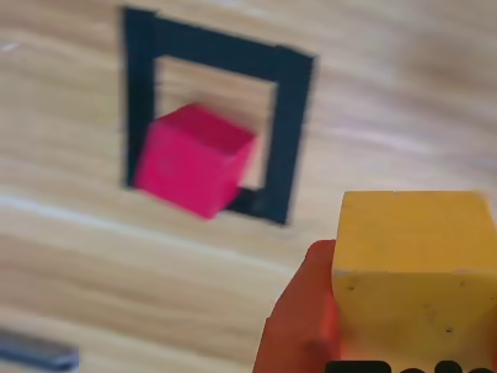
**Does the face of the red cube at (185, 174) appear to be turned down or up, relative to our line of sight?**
Down

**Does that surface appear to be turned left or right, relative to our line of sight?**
Left

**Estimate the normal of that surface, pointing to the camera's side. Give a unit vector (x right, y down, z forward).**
(-0.34, 0.37, -0.87)

